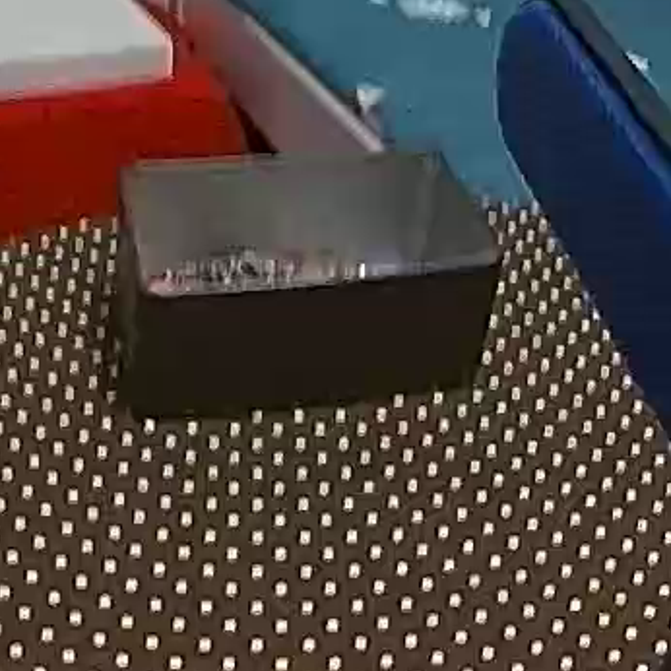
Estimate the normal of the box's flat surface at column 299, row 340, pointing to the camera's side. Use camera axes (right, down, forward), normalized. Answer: x=0.24, y=0.62, z=-0.75
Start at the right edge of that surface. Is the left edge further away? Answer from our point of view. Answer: nope
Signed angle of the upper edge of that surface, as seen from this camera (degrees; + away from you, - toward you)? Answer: -40
